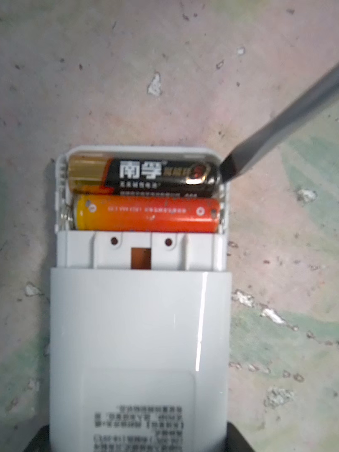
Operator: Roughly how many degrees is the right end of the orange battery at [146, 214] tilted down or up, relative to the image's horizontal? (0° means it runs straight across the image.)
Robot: 1 degree down
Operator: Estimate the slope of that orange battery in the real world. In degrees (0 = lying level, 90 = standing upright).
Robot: 3 degrees
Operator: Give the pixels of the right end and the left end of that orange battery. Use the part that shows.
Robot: [220, 216] and [73, 213]
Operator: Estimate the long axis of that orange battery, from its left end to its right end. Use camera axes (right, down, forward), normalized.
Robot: [0.99, 0.03, 0.10]
